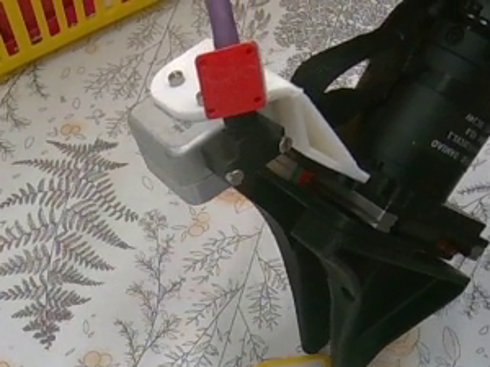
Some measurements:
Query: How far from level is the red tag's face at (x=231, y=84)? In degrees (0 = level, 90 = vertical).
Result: 16°
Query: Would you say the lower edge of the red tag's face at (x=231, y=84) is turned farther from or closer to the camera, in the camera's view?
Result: Closer
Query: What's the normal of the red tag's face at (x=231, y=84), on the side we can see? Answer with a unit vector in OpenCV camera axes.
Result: x=0.02, y=-0.42, z=-0.91
